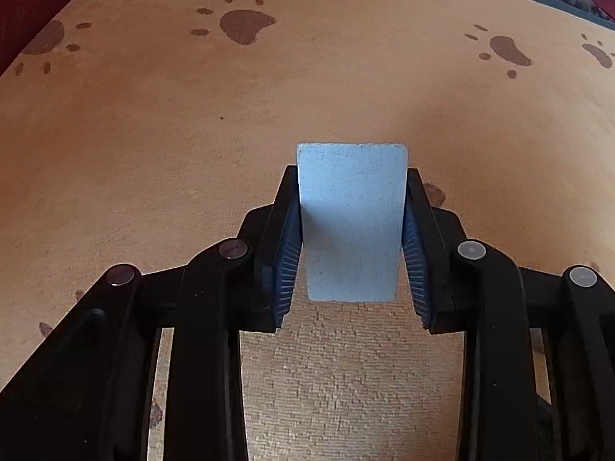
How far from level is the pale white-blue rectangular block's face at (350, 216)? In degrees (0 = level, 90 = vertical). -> 61°
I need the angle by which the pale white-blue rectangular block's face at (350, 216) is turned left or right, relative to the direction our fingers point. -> Left by 2°
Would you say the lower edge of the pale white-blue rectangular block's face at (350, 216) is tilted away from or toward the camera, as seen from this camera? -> Away from the camera
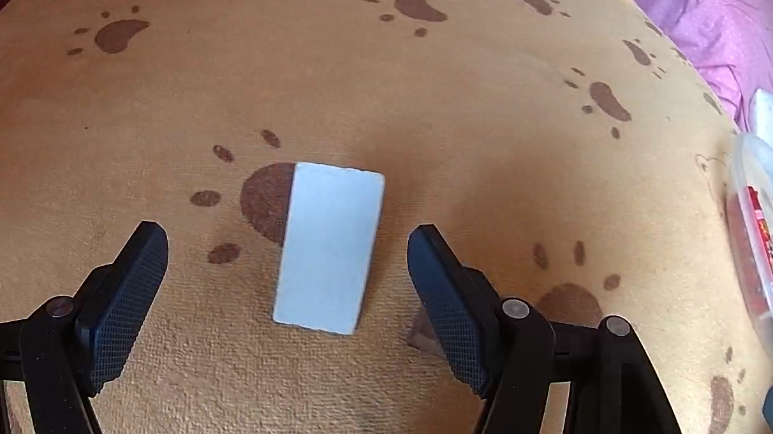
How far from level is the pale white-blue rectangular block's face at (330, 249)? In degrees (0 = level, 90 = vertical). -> 43°
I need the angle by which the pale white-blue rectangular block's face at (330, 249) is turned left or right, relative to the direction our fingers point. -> Left by 11°
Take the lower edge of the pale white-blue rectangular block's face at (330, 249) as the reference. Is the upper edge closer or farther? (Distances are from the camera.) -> Closer
